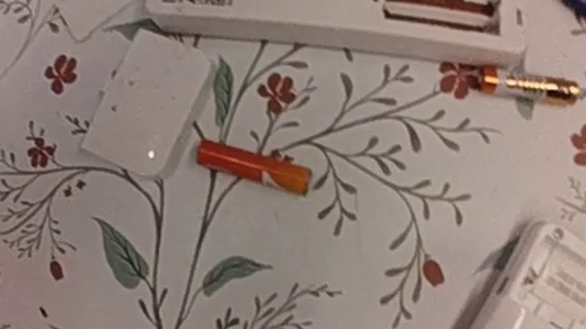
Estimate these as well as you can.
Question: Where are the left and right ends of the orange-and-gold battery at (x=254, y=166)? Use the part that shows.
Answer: (x=198, y=150) and (x=309, y=182)

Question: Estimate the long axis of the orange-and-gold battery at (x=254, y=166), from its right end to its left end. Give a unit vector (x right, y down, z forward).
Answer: [-0.96, -0.27, 0.10]

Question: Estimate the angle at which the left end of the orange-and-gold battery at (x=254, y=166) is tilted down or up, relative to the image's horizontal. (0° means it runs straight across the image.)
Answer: Up by 16°.

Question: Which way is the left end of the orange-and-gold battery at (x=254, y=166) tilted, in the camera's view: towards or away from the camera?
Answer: Away from the camera.

